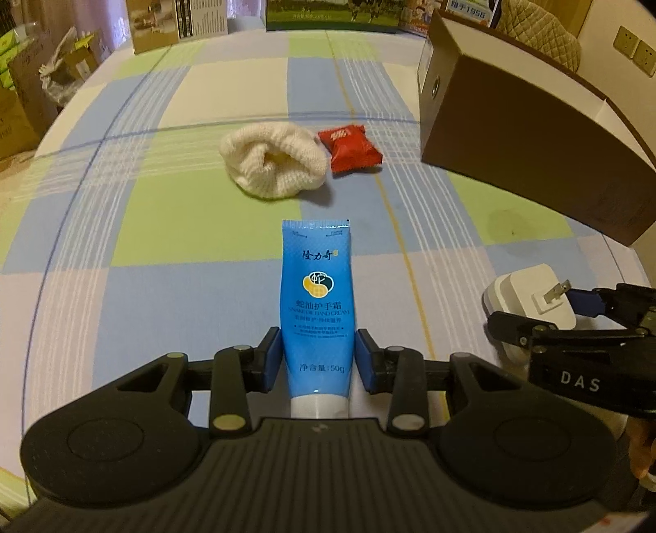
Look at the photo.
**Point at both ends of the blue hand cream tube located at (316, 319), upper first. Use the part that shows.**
(315, 219) and (318, 418)

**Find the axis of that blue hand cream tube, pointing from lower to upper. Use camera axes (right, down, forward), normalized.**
x=-0.03, y=-0.87, z=0.49

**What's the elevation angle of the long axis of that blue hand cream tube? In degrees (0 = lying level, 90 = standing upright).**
0 degrees

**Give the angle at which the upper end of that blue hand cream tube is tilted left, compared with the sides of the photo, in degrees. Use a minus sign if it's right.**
1

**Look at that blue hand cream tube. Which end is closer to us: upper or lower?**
Lower

